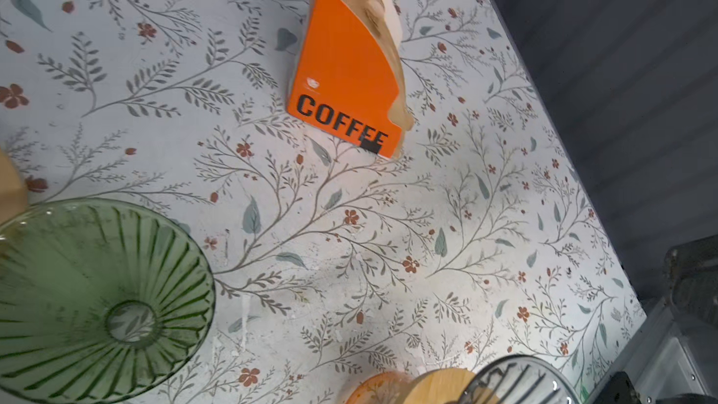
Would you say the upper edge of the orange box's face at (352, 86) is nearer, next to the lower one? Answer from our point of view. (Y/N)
Y
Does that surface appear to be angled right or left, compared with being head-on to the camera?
Left
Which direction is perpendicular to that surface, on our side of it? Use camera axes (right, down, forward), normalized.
x=-0.12, y=0.82, z=-0.56
